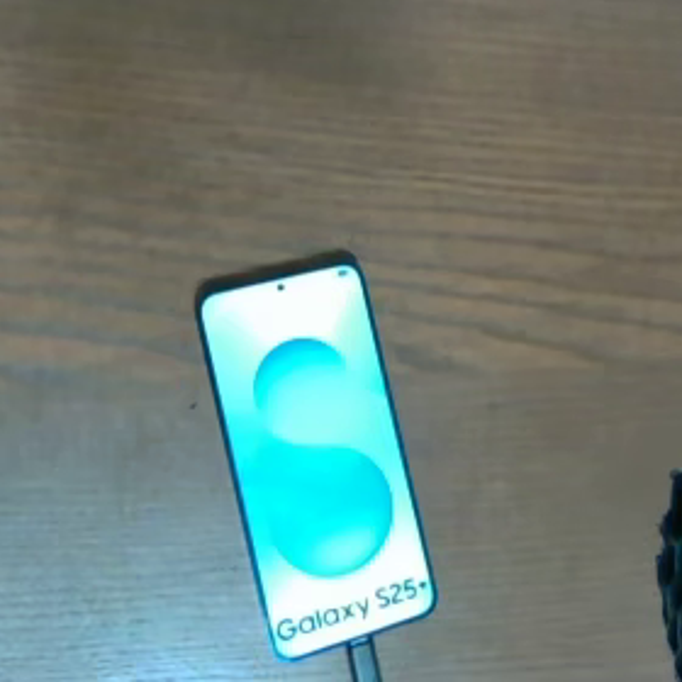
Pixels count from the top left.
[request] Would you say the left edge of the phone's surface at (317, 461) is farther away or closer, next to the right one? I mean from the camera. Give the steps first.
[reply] Normal (right, down, forward): x=0.25, y=0.01, z=-0.97
Result: closer
